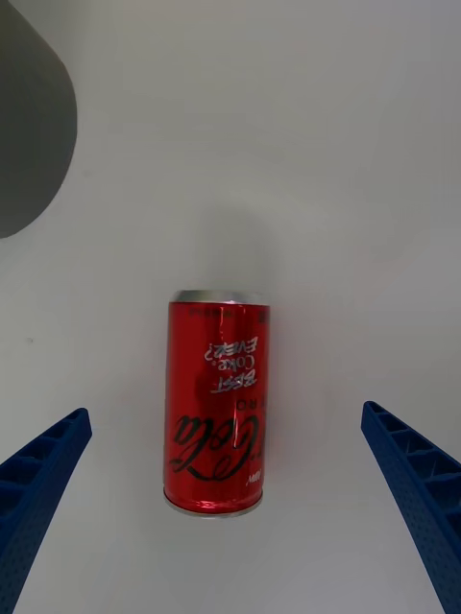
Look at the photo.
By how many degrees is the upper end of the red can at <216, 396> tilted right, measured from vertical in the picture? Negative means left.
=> 2
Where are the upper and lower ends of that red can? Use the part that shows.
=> <220, 291> and <211, 513>
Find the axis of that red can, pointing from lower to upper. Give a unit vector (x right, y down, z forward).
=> [0.04, -1.00, 0.01]
